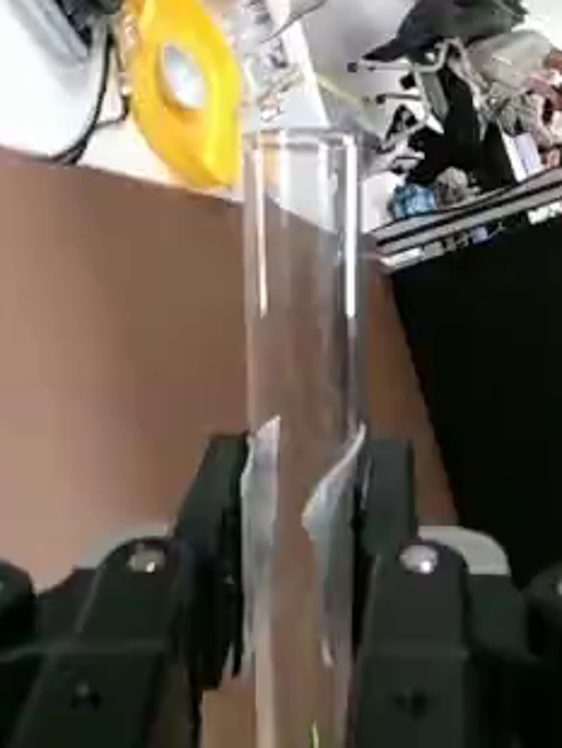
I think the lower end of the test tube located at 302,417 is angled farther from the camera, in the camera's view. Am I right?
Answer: Yes
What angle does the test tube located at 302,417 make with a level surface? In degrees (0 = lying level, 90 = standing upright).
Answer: 21 degrees
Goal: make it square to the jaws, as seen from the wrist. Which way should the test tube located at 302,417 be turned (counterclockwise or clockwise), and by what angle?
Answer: Turn it CCW by 1 degree
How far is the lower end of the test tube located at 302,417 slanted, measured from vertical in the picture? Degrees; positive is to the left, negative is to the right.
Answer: 1
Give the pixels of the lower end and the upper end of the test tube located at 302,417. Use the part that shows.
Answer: 298,747 and 306,131
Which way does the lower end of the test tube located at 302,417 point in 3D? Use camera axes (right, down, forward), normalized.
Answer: [0.00, 0.97, 0.24]
